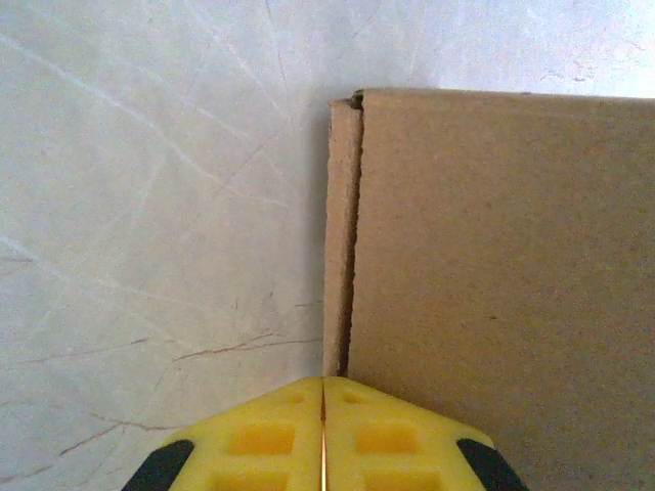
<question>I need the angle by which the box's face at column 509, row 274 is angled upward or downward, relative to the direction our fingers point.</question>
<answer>Up by 5°</answer>
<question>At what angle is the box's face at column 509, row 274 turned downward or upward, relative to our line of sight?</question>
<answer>Down by 22°</answer>
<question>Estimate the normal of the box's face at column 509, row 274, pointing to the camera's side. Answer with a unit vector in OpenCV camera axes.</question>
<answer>x=-0.47, y=0.31, z=-0.83</answer>
